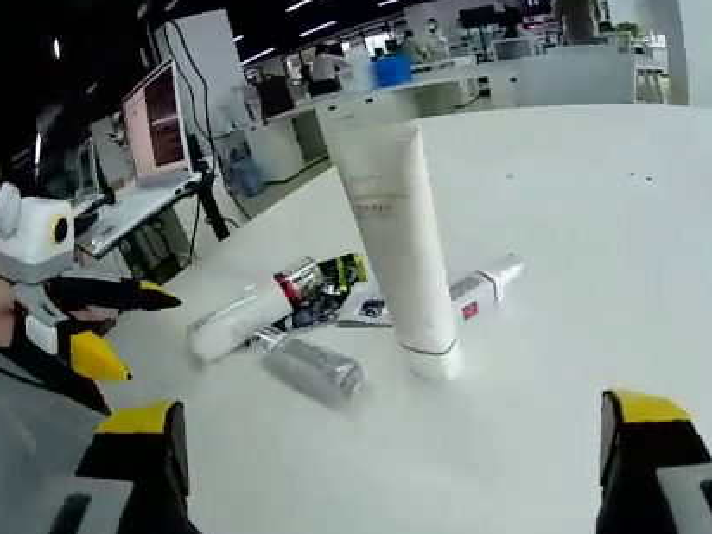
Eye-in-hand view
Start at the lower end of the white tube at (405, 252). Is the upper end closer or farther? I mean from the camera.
closer
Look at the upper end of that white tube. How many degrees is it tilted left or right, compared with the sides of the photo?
left by 16 degrees
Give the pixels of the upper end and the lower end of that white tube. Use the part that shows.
(369, 125) and (440, 380)
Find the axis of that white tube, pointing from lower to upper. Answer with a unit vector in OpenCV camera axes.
x=-0.30, y=-0.85, z=-0.43
